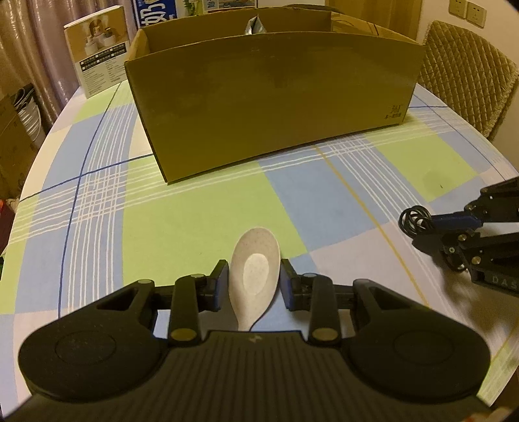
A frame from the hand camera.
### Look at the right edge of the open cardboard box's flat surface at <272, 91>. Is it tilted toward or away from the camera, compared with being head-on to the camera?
away from the camera

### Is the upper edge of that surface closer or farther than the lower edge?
closer

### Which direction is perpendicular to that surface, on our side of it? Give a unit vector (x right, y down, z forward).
[0.36, 0.74, -0.57]

